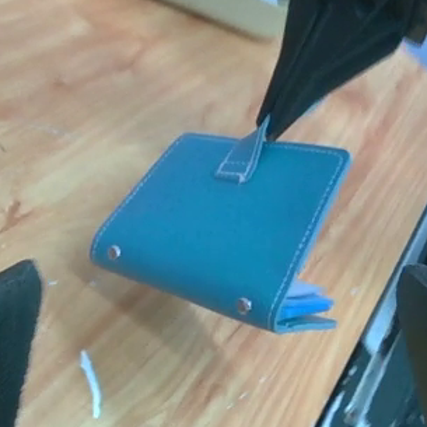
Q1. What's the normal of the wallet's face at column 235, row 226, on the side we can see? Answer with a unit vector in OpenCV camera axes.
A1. x=-0.40, y=-0.54, z=-0.74

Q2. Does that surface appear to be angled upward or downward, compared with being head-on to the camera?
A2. Up

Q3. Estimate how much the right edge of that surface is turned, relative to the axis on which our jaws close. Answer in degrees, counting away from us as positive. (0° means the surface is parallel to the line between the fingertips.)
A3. -23

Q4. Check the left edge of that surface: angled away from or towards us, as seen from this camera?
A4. Away

